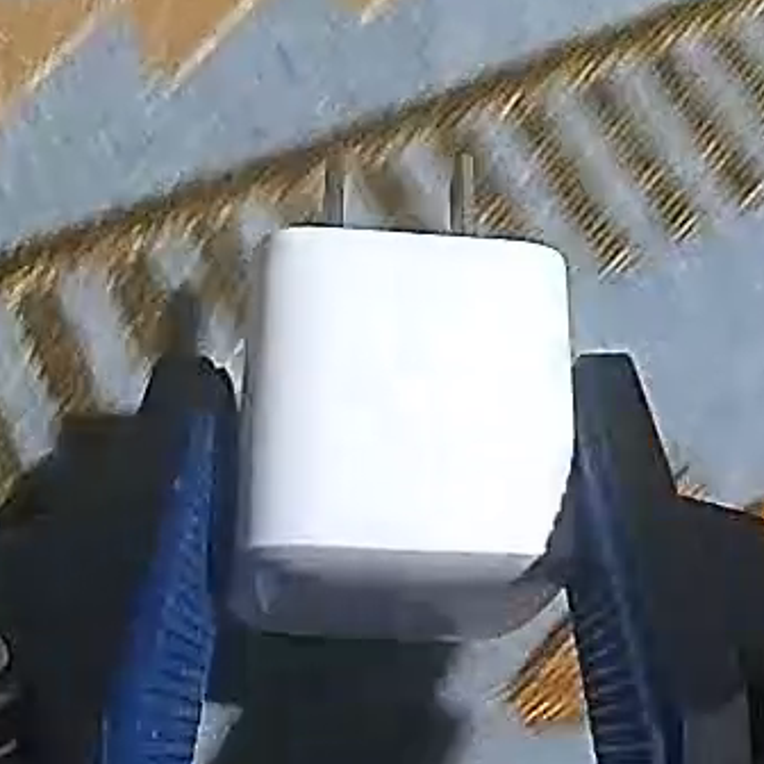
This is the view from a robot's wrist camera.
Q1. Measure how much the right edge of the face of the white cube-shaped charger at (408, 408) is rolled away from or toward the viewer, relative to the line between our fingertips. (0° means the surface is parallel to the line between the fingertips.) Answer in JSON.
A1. {"direction": "away", "degrees": 7}

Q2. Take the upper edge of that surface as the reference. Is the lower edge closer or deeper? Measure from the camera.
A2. Closer.

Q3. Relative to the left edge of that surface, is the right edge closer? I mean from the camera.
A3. No.

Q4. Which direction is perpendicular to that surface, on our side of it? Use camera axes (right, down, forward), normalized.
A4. (0.13, -0.35, -0.93)

